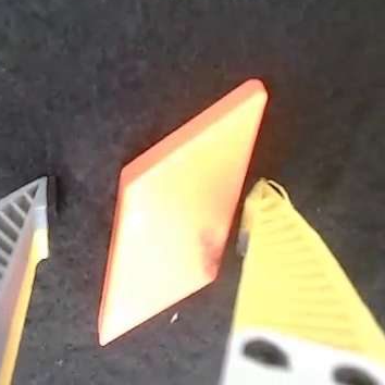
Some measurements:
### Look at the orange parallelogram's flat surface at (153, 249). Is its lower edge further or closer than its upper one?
Further

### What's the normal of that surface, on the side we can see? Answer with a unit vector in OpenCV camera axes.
x=0.15, y=0.57, z=-0.81

